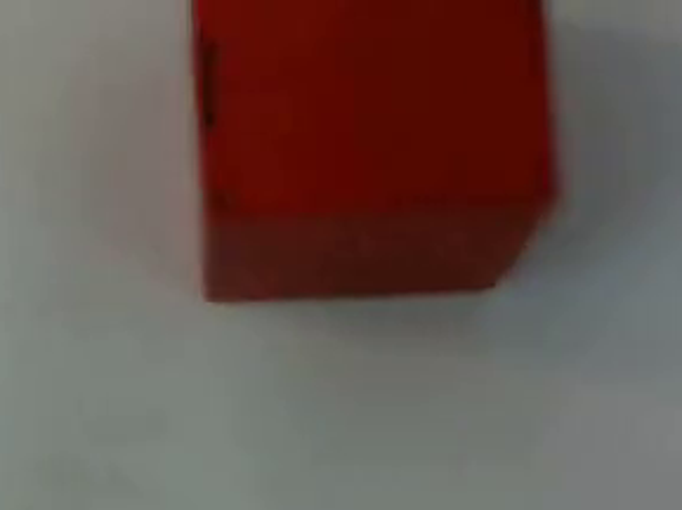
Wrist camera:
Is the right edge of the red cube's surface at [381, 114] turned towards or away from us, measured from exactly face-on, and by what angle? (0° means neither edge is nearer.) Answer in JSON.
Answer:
{"direction": "away", "degrees": 6}
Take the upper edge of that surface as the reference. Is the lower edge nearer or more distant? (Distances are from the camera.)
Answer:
nearer
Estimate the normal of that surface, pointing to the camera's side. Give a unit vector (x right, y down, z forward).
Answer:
(0.07, -0.26, -0.96)
